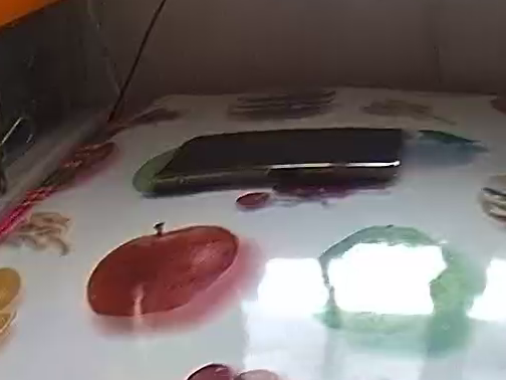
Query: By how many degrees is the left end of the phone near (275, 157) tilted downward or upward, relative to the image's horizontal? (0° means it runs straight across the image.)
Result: 4 deg down
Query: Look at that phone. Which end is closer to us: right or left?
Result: right
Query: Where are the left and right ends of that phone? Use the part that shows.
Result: (150, 171) and (402, 154)
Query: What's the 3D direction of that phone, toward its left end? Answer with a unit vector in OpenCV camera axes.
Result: x=-0.97, y=0.02, z=0.25
